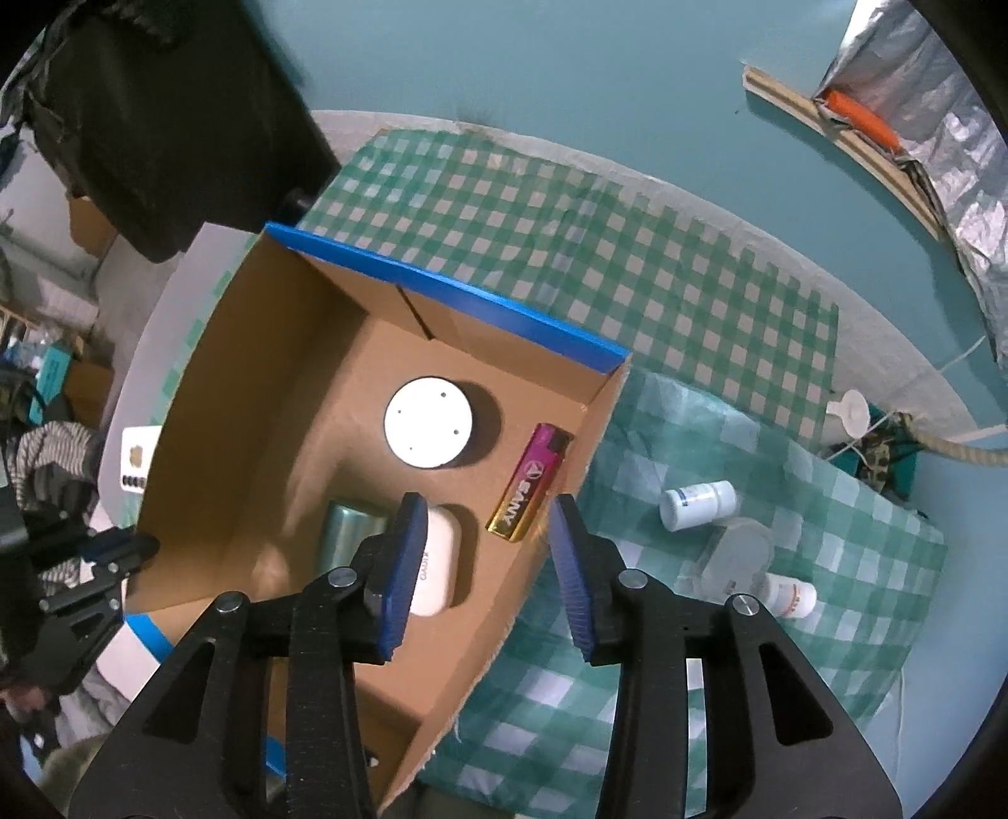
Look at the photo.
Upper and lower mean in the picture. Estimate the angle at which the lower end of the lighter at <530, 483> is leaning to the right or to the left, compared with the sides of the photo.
Left by 24°.
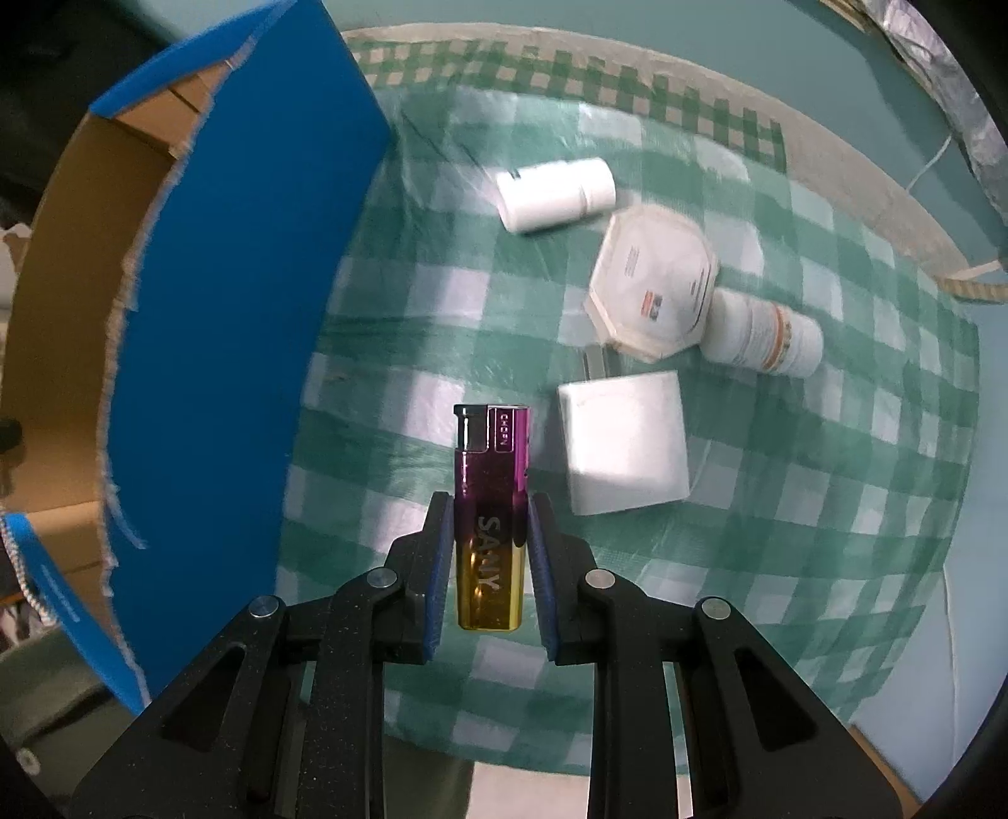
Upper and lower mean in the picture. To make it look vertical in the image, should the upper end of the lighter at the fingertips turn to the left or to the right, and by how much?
Turn it left by 2°.
